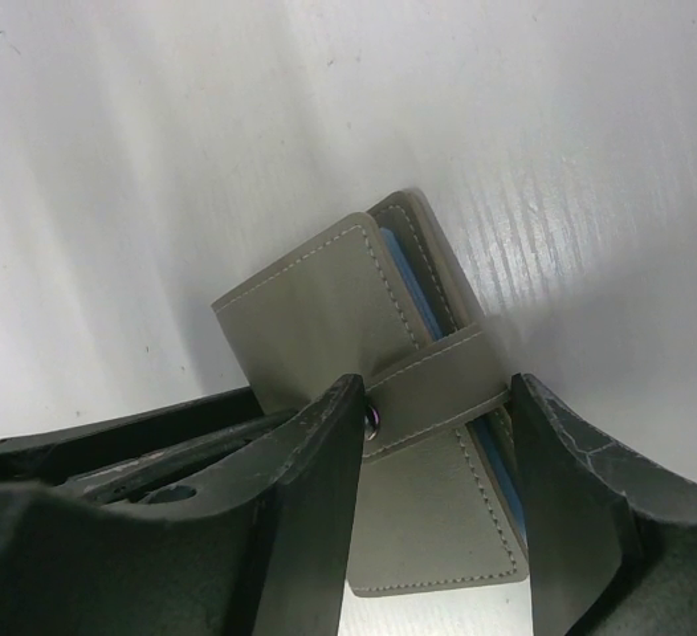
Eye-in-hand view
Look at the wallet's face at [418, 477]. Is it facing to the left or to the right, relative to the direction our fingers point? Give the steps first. Normal (right, down, forward): x=-0.59, y=0.21, z=-0.78
Fingers: x=0.10, y=-0.77, z=0.63
Result: to the left
